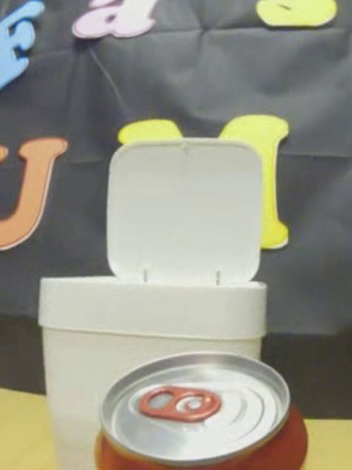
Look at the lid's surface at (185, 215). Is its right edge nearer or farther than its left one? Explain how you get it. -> Normal (right, down, forward): [-0.23, -0.02, -0.97]
Result: Nearer
